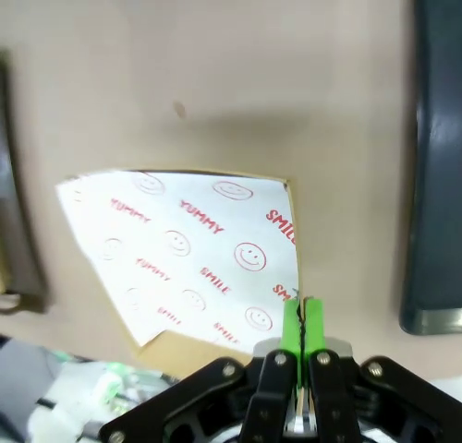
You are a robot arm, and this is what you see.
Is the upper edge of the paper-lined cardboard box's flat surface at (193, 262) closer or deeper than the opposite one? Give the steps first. Normal (right, down, forward): (-0.34, 0.47, -0.82)
Result: closer
